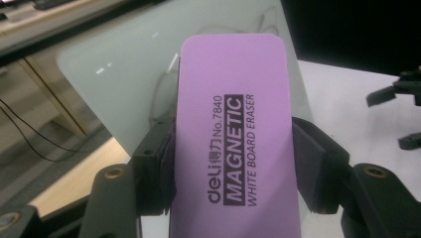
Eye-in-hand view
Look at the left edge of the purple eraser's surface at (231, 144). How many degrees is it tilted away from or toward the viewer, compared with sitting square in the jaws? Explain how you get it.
Normal (right, down, forward): x=-0.03, y=-0.19, z=-0.98
Line between the fingertips: x=1.00, y=0.00, z=0.00
Result: 1 degree away
